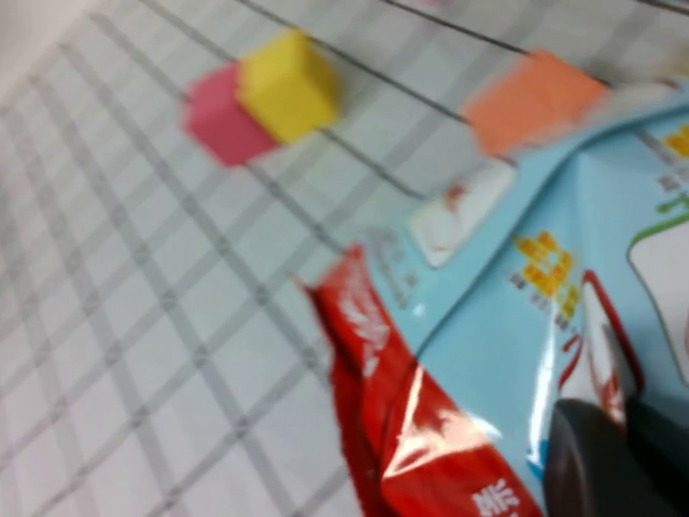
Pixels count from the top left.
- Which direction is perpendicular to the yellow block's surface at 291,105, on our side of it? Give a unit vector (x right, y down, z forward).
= [0.06, 0.80, -0.60]
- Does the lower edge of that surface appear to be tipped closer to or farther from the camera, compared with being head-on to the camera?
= Farther from the camera
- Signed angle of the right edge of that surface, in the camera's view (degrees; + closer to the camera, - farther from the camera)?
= 0
